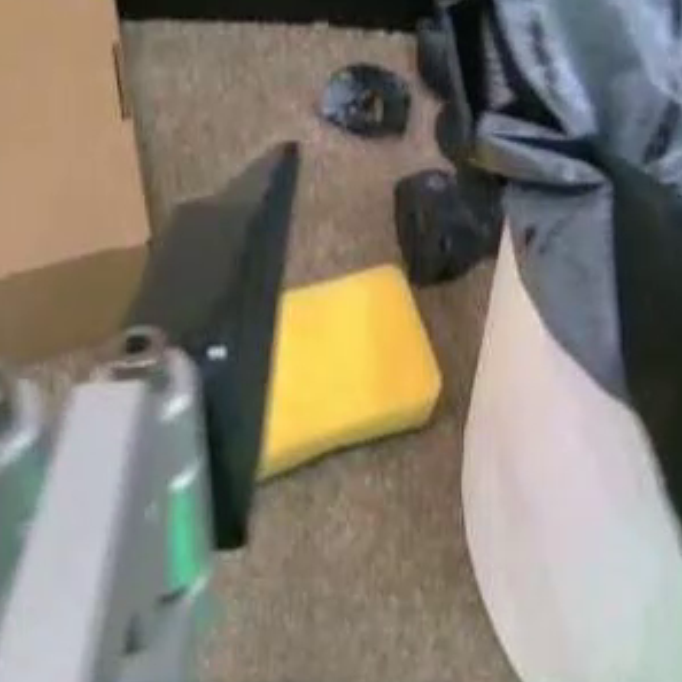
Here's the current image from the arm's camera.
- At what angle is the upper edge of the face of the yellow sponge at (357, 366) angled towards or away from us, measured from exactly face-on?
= Away from us by 33°.
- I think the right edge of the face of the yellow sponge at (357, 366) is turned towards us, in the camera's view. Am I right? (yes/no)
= No.
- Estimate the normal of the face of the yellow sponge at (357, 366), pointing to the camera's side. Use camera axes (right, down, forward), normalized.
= (0.11, -0.56, -0.82)
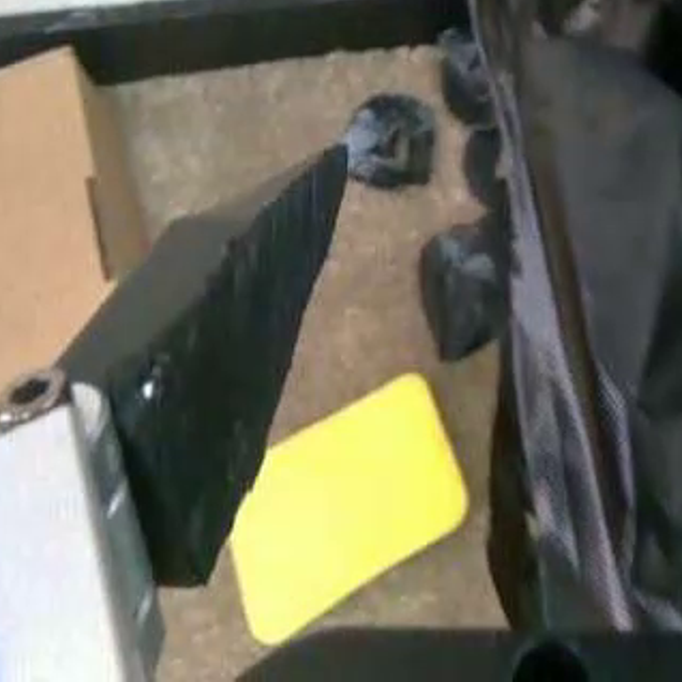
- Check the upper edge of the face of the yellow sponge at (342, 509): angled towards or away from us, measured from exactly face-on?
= Away from us.
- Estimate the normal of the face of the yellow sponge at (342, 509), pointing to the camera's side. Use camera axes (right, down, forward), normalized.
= (-0.12, -0.33, -0.93)
